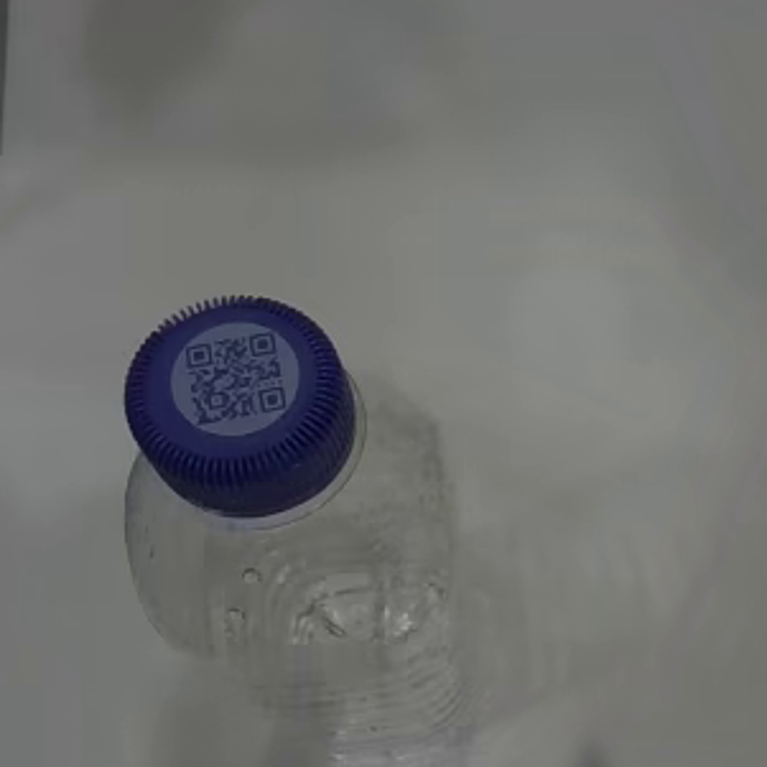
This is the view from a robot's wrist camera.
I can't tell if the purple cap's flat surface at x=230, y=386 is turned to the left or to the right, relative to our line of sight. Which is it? Left.
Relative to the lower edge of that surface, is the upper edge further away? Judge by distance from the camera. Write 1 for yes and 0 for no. 1
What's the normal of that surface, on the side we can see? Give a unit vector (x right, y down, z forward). (-0.07, -0.47, -0.88)
